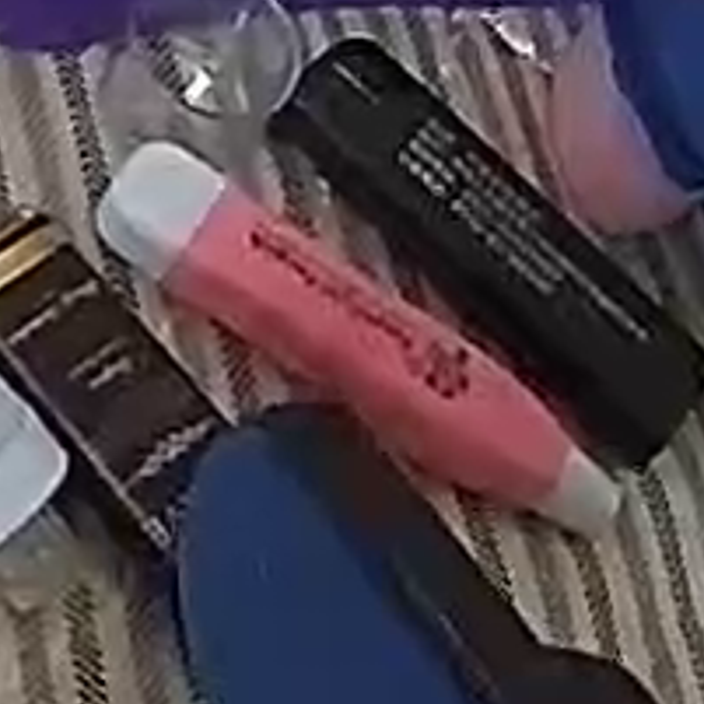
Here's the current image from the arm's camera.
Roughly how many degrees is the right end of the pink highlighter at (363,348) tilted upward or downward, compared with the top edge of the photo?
downward by 34°

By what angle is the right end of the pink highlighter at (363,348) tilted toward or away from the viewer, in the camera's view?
away from the viewer by 8°

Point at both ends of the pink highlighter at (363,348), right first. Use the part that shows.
(613,519) and (109,177)

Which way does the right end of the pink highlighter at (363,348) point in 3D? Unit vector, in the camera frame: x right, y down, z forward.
(0.83, 0.55, 0.13)

